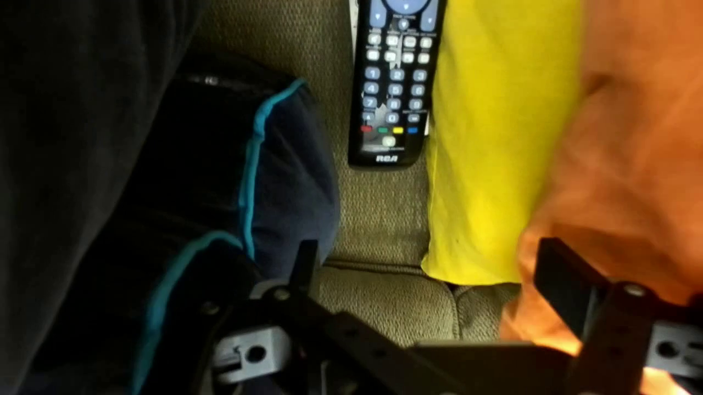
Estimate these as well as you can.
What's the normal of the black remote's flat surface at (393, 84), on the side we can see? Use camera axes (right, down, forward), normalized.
[-0.03, 0.50, -0.87]
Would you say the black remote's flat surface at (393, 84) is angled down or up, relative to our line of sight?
Down.
